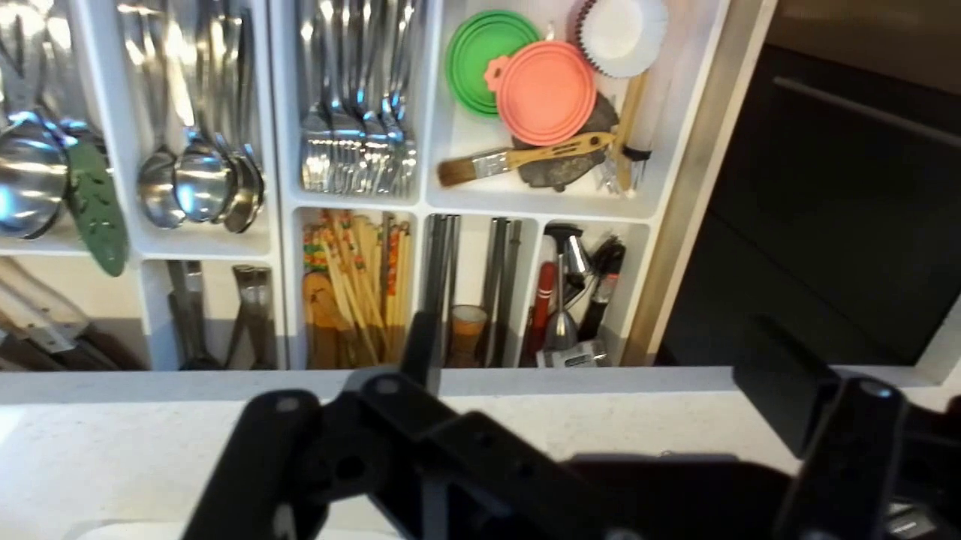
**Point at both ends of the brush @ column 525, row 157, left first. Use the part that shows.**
column 438, row 175 and column 614, row 137

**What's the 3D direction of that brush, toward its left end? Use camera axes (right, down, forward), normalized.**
(-0.98, 0.21, 0.02)

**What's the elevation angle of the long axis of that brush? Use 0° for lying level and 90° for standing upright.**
4°

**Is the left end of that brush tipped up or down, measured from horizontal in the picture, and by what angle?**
Down by 12°

